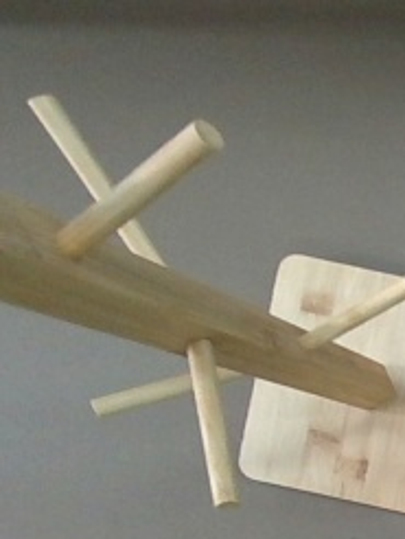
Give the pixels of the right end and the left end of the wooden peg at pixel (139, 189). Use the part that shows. (214, 128) and (61, 252)
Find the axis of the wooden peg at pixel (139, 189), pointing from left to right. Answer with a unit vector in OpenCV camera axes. (0.61, -0.52, -0.59)
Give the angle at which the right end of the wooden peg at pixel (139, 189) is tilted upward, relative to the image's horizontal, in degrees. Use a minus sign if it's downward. 39
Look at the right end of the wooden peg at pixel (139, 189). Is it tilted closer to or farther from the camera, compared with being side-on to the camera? closer
